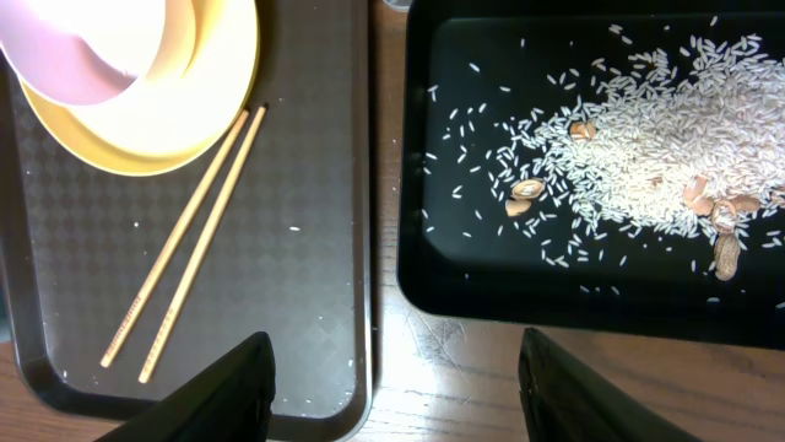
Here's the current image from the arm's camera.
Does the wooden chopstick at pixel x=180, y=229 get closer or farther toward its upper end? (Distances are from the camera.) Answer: Closer.
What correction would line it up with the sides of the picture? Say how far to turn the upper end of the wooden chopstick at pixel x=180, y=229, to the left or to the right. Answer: Turn it to the left by 29°.
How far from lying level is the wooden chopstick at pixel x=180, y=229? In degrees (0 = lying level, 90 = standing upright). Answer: 1°.
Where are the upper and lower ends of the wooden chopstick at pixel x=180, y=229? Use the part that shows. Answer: x=245, y=111 and x=104, y=366
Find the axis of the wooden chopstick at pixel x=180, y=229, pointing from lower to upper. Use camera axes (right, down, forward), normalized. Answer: (0.56, -0.80, -0.21)
